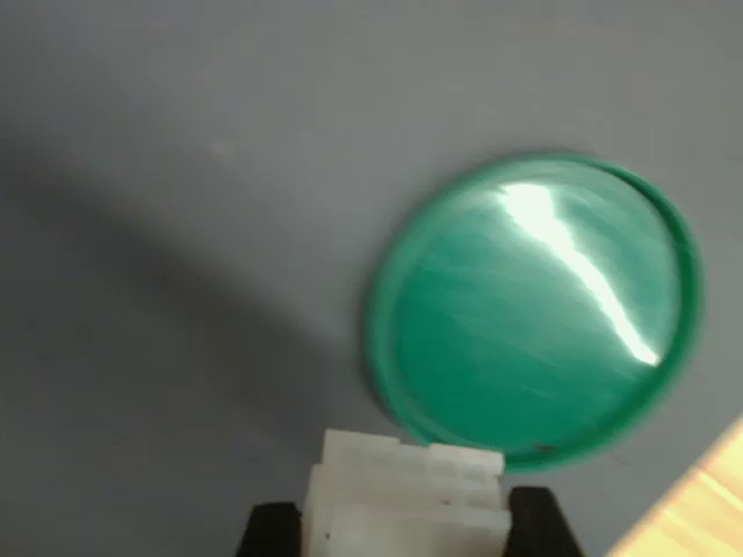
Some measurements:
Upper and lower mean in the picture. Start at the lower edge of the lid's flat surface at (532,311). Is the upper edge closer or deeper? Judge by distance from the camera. closer
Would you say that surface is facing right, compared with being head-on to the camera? yep
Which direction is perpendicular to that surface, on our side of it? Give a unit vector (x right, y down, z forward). x=0.15, y=0.28, z=-0.95
